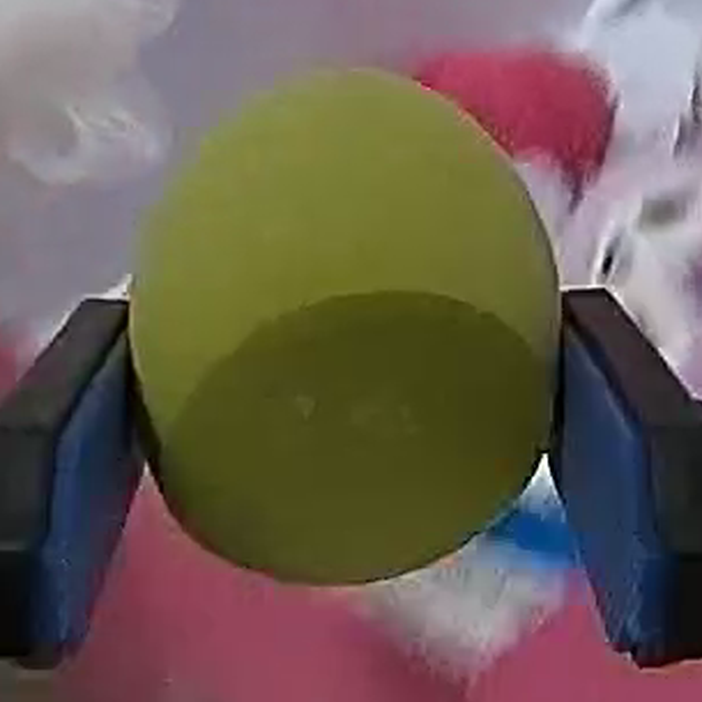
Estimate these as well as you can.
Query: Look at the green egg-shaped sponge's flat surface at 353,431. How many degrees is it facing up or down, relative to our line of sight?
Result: 28° down
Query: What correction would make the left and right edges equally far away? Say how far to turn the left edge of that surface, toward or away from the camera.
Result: turn it 6° away from the camera
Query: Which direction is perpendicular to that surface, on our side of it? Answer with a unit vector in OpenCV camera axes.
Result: x=0.09, y=0.43, z=-0.90
